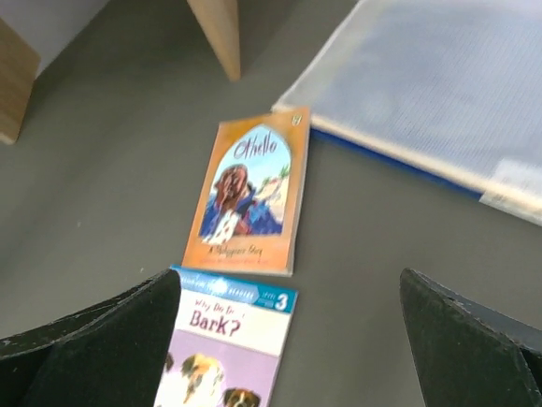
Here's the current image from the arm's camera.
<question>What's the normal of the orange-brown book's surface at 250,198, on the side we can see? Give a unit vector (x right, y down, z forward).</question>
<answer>x=-0.44, y=-0.44, z=-0.79</answer>
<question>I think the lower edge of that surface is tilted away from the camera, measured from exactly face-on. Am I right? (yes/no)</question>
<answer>no</answer>
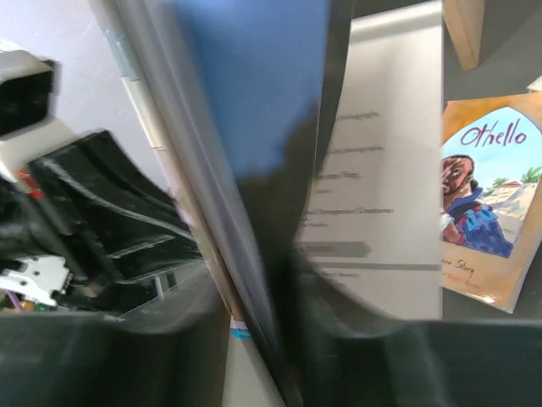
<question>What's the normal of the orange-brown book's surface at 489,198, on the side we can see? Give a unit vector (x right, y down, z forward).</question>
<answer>x=-0.72, y=-0.44, z=-0.54</answer>
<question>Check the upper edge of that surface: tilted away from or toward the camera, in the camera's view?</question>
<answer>away</answer>
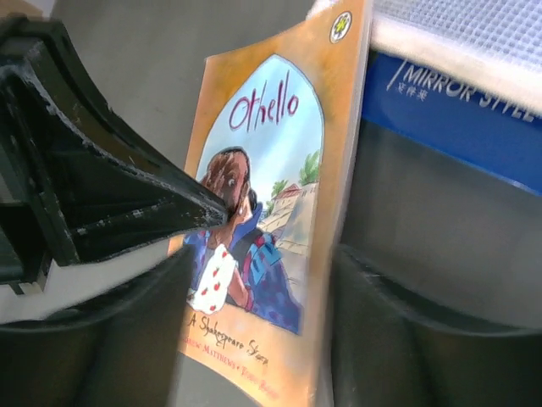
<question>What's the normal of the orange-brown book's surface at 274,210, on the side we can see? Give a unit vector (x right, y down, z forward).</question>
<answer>x=-0.68, y=-0.17, z=-0.72</answer>
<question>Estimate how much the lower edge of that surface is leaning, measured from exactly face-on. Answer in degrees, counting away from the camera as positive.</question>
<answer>-12</answer>
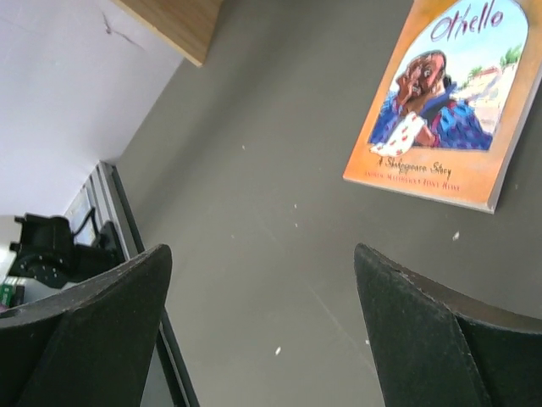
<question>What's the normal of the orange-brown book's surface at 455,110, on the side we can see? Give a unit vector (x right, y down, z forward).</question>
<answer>x=-0.72, y=-0.32, z=-0.61</answer>
